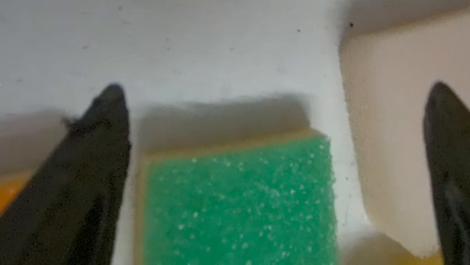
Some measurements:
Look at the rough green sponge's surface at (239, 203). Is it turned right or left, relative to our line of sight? right
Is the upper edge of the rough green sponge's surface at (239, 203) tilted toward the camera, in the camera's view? yep
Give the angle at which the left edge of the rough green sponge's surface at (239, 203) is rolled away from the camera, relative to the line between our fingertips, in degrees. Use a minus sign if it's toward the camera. -23
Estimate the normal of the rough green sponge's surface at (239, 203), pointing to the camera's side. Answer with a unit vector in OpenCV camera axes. x=0.34, y=0.28, z=-0.90
